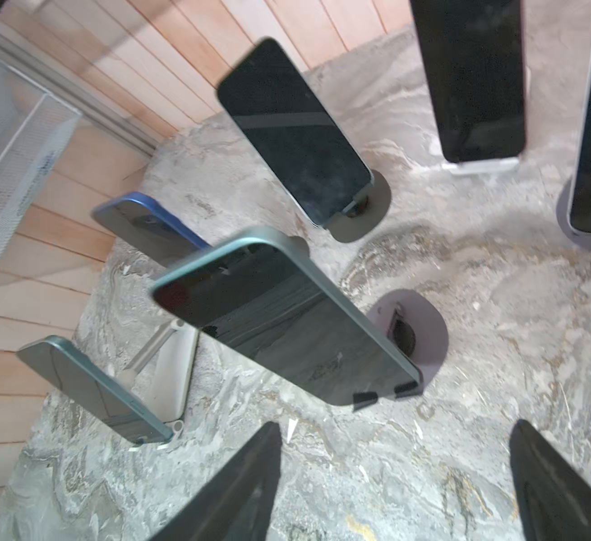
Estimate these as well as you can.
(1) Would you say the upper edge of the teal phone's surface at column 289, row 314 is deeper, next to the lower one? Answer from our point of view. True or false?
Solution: False.
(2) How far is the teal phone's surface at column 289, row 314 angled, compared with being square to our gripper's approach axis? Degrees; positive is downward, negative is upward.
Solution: 19
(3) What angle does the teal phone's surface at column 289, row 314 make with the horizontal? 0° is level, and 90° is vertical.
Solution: 74°.
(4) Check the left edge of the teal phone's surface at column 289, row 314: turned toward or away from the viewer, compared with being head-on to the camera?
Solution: Away.
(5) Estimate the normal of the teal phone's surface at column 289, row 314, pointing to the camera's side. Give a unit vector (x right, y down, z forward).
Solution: [-0.13, 0.73, -0.67]
